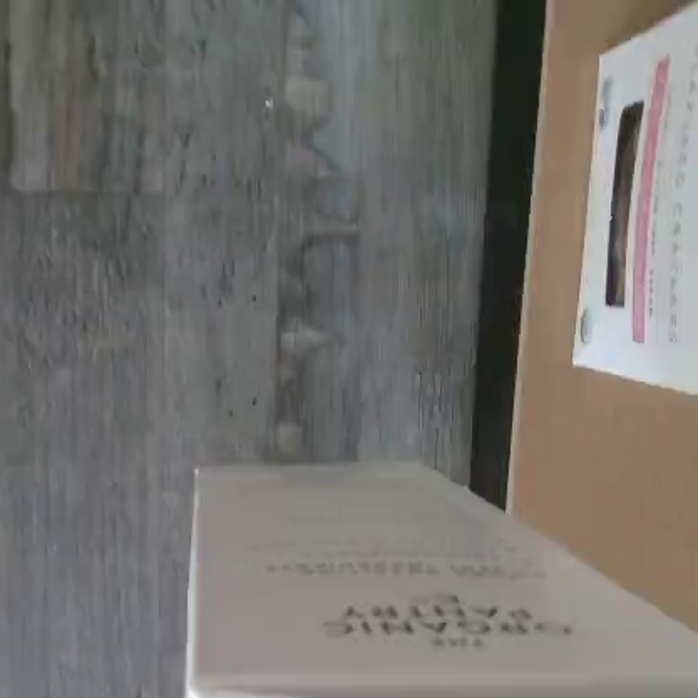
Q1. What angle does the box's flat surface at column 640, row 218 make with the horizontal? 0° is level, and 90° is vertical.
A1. 89°

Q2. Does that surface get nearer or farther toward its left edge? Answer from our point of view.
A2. farther

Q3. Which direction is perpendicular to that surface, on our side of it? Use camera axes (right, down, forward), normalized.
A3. x=-0.99, y=-0.03, z=-0.15

